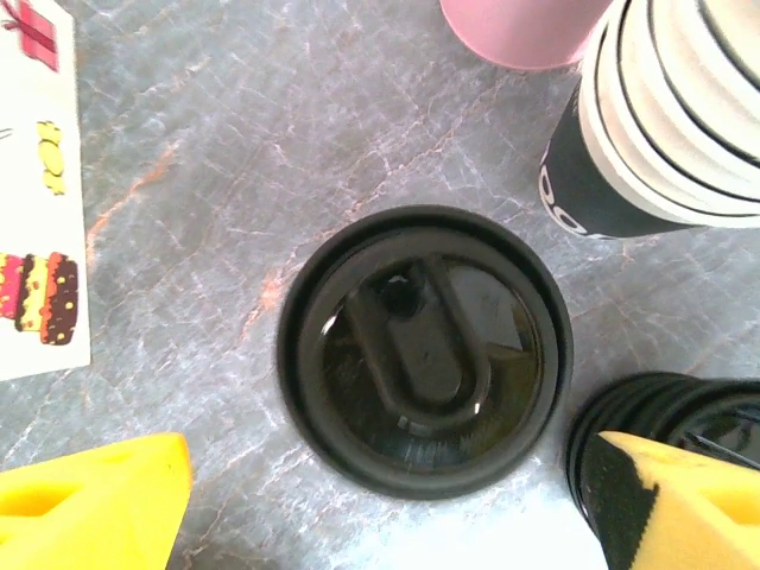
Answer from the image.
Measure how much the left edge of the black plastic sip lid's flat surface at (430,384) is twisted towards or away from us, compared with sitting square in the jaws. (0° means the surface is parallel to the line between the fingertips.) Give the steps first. Normal (right, down, forward): [-0.02, 0.01, -1.00]
Line between the fingertips: [1.00, -0.02, -0.01]
Result: 0°
